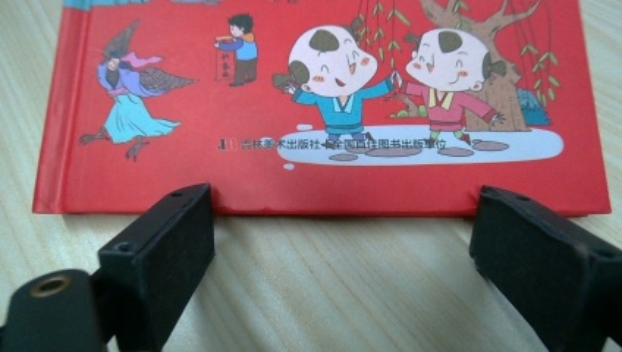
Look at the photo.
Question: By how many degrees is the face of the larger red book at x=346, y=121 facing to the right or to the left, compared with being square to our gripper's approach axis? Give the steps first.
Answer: Normal (right, down, forward): [-0.03, -0.24, -0.97]
Fingers: [-0.01, -0.29, 0.96]
Result: 3° to the left

